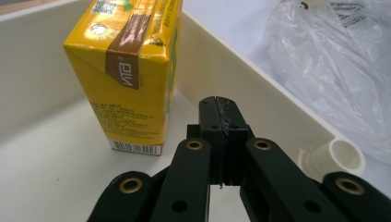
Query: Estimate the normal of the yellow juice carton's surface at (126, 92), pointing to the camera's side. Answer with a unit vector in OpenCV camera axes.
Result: [-0.06, 0.84, -0.54]
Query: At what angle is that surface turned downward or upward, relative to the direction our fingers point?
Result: 39 degrees down
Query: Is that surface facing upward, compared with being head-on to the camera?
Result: no
